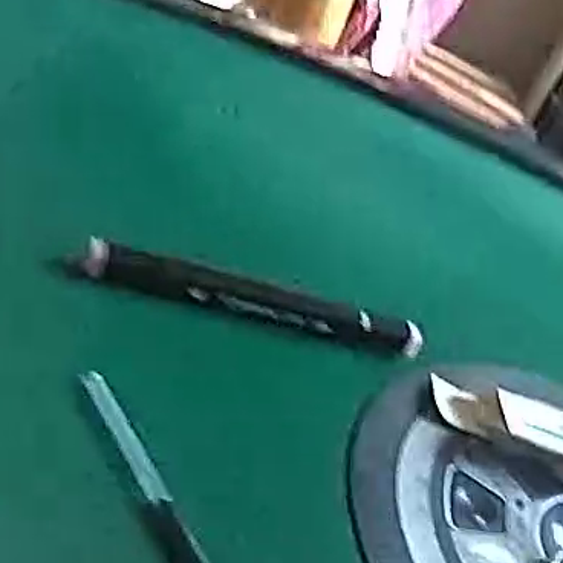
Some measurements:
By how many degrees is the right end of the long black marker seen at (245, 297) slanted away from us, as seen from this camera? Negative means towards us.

17

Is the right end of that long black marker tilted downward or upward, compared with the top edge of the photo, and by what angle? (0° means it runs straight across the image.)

down by 15°

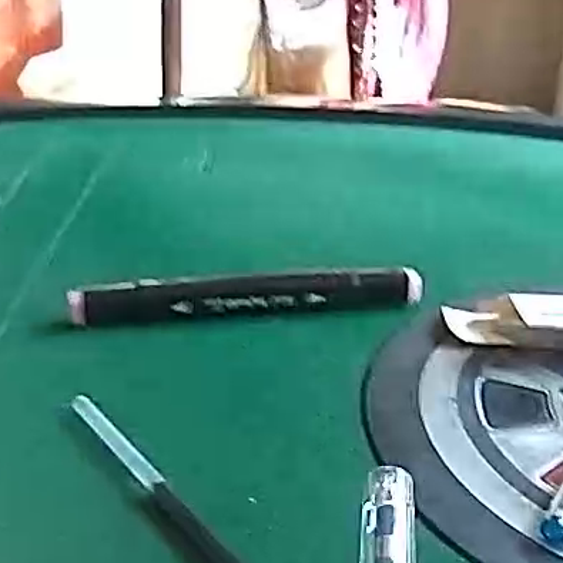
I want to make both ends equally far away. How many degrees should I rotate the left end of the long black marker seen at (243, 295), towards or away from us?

turn it away from us by 7°

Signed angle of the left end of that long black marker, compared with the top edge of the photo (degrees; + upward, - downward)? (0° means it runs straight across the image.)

-4

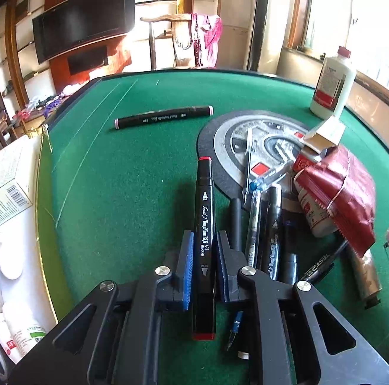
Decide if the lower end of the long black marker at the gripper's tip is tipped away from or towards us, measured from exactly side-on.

towards

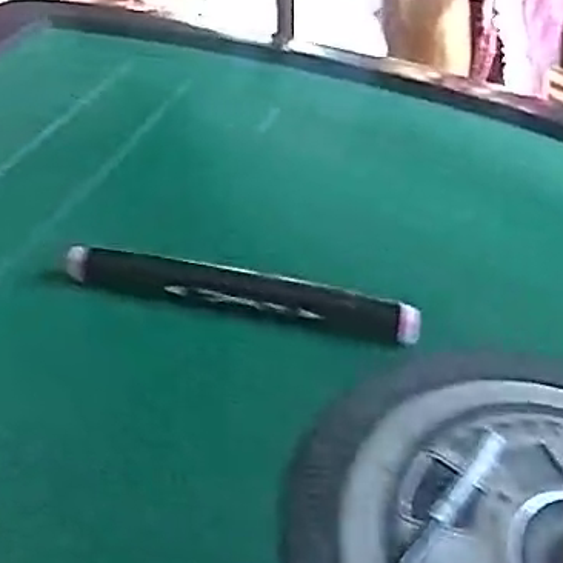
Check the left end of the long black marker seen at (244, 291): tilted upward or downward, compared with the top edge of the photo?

up

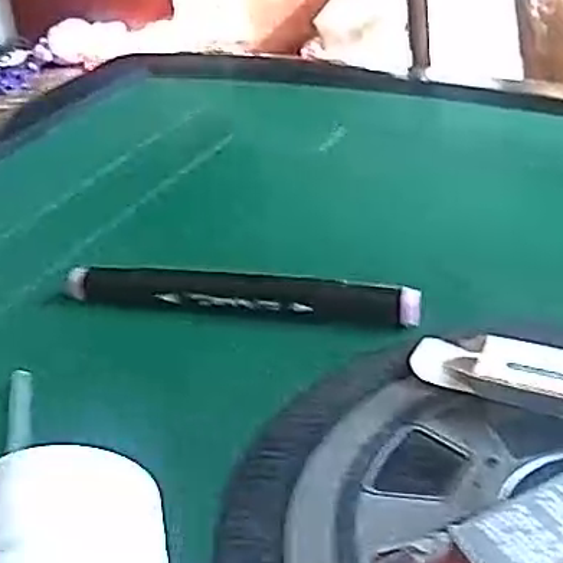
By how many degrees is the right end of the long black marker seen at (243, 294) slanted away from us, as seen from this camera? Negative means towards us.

-16

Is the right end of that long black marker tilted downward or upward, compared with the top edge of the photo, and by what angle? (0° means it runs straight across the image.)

down by 4°

